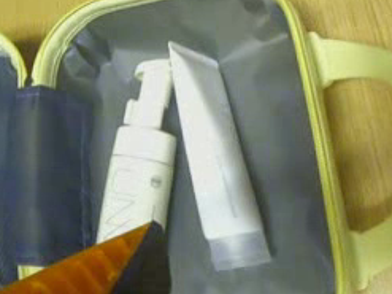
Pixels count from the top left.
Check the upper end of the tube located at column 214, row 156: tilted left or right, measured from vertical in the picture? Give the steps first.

Ends: upper column 188, row 42; lower column 244, row 269
Result: Left.

